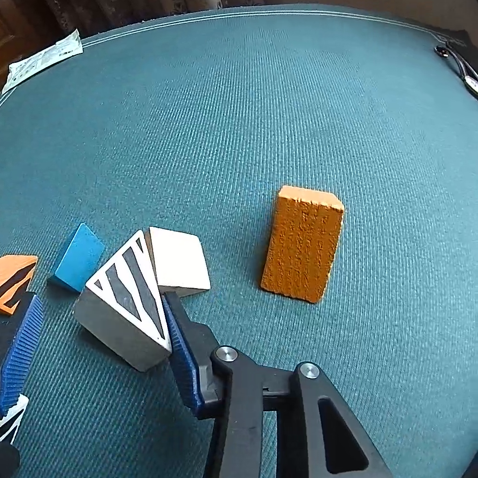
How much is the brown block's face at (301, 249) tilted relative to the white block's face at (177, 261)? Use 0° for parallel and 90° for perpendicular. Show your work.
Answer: Normal (right, down, forward): x=-0.23, y=0.26, z=-0.94
Other normal: x=0.67, y=-0.52, z=-0.52
Result: 79°.
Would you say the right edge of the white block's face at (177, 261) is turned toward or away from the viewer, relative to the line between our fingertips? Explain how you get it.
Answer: Normal (right, down, forward): x=0.67, y=-0.52, z=-0.52
Line between the fingertips: x=0.89, y=-0.01, z=0.46
Result: Away.
